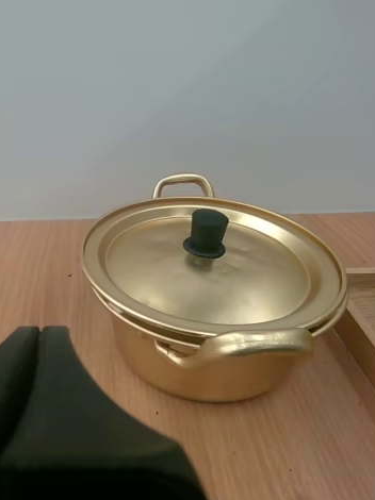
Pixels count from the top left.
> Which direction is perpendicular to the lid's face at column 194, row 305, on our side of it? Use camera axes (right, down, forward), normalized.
x=0.05, y=-0.85, z=-0.52
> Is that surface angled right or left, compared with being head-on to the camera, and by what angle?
7 degrees right
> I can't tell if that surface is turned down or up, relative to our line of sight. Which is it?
up
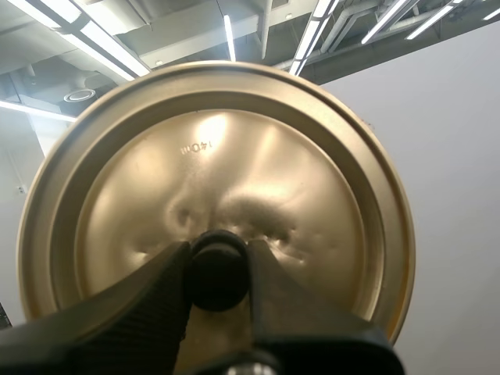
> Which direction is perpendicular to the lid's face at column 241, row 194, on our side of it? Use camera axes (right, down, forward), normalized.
x=0.04, y=-0.02, z=-1.00
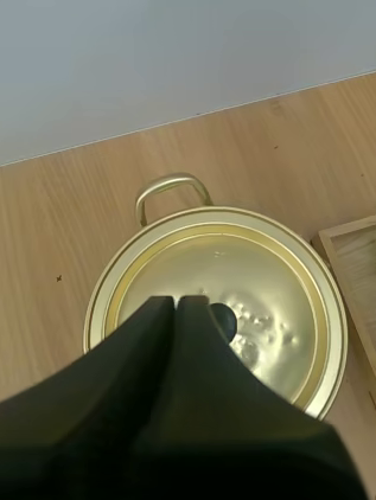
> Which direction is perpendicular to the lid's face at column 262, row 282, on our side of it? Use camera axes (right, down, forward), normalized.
x=-0.02, y=-0.32, z=-0.95
